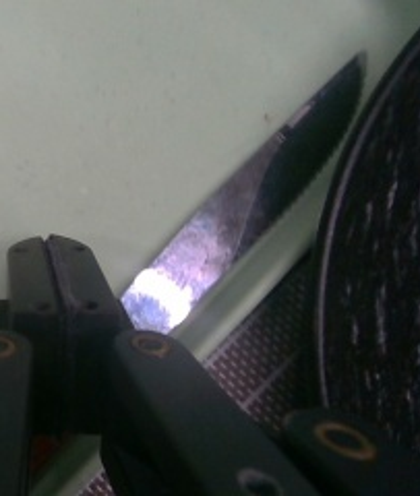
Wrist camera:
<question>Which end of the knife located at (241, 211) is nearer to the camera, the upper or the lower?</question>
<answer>lower</answer>
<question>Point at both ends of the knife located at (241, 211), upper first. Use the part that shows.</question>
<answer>(377, 61) and (136, 328)</answer>
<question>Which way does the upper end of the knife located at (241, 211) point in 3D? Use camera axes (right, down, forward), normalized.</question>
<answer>x=0.61, y=-0.74, z=0.30</answer>
